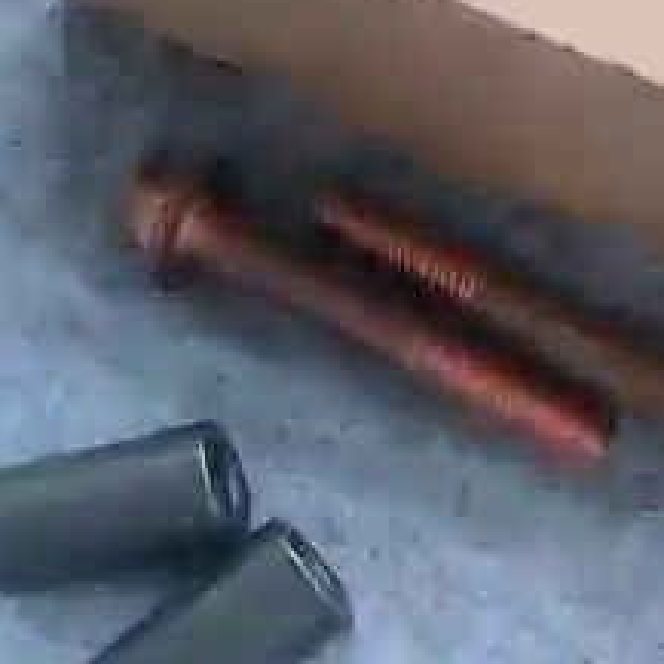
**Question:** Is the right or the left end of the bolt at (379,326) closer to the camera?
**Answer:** The right end.

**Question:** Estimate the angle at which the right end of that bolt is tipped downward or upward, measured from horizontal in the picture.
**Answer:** Downward by 27 degrees.

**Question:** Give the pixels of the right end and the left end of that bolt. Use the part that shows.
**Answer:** (612,445) and (129,198)

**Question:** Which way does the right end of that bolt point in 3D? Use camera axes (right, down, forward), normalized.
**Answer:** x=0.82, y=0.42, z=-0.40

